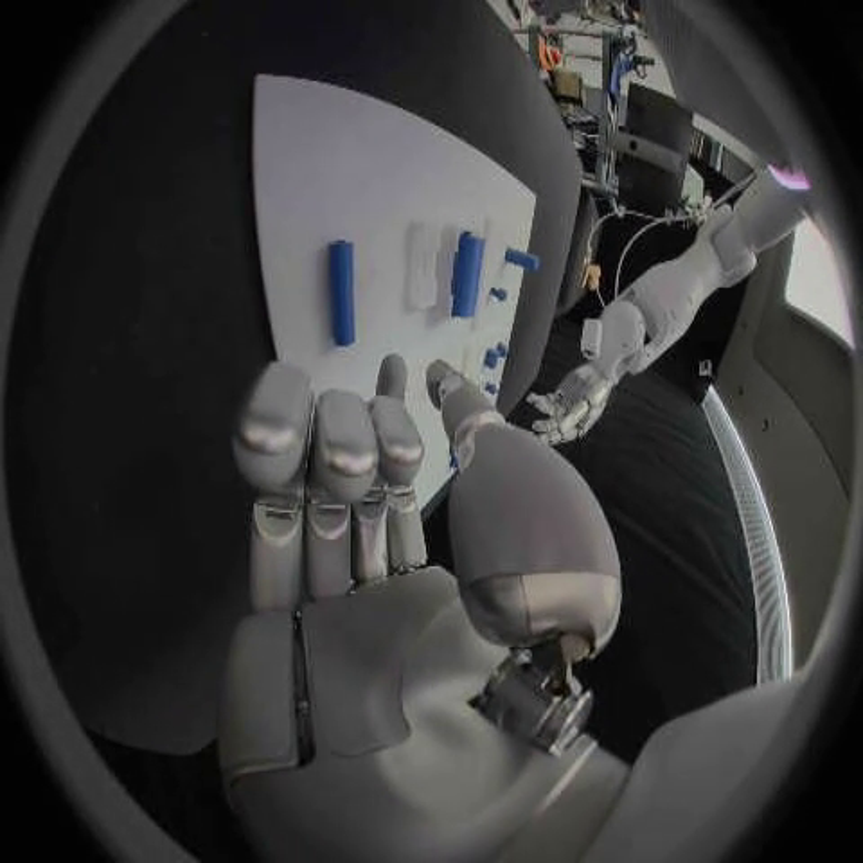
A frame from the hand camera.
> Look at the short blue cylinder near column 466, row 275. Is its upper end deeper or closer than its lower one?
Closer.
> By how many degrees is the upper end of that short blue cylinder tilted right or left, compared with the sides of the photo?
Right by 6 degrees.
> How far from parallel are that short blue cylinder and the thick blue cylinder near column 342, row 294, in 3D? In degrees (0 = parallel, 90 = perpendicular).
2 degrees.
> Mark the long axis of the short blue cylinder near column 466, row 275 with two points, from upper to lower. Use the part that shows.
column 471, row 233 and column 462, row 317
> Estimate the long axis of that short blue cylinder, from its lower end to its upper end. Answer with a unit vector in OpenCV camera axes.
x=0.08, y=-0.75, z=-0.66
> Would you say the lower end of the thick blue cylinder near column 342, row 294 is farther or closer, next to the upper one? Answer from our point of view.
Farther.
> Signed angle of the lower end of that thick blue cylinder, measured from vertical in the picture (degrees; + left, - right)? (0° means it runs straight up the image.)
-2
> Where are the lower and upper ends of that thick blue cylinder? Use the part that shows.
column 344, row 346 and column 340, row 241
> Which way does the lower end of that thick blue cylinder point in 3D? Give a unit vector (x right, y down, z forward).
x=-0.11, y=0.75, z=0.65
